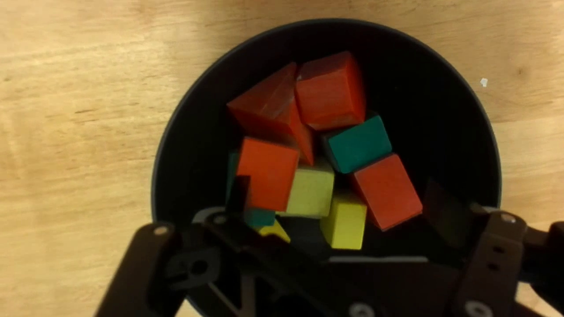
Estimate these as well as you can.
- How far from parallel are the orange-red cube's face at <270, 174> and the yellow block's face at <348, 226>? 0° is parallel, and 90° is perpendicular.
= 12 degrees
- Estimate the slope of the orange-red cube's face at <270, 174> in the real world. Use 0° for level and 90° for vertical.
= 8 degrees
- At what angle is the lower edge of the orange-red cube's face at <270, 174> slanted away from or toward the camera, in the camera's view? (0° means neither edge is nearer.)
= Away from the camera by 6 degrees
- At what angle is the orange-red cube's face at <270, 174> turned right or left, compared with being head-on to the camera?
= Right by 8 degrees
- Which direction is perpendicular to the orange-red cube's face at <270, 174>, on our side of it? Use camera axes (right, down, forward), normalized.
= (0.17, 0.06, -0.98)
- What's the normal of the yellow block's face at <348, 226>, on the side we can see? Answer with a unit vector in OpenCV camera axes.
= (0.05, 0.24, -0.97)
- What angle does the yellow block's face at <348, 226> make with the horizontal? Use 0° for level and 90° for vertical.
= 5 degrees
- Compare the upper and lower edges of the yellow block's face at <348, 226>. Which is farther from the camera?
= The lower edge
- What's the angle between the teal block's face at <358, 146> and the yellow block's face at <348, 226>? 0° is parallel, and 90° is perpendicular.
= 3 degrees
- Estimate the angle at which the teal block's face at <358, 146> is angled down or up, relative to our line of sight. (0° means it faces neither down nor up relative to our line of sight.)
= Down by 10 degrees
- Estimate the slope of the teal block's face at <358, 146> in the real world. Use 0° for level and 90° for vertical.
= 2 degrees
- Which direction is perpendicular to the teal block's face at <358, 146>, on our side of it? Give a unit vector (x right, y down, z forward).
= (0.06, 0.19, -0.98)
